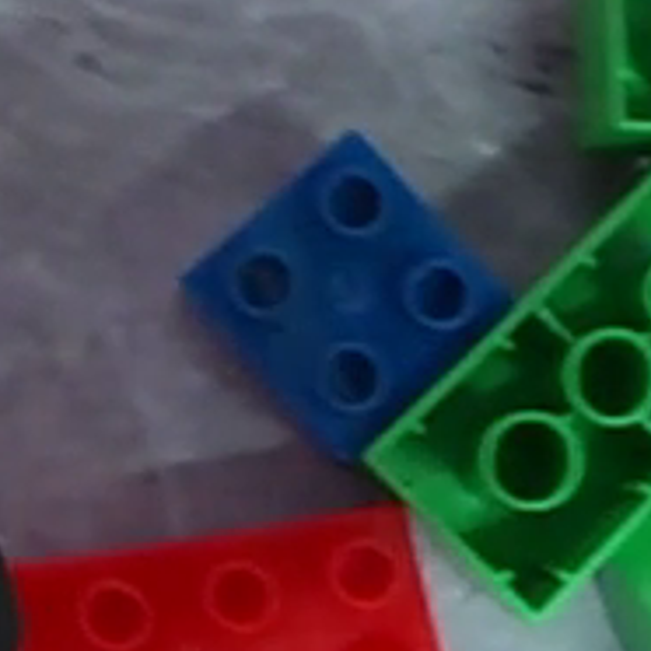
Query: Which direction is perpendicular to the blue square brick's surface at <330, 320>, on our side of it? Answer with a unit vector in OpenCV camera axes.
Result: (0.10, -0.09, -0.99)
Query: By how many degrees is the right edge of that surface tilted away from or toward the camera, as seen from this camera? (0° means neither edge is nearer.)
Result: 6 deg away from the camera.
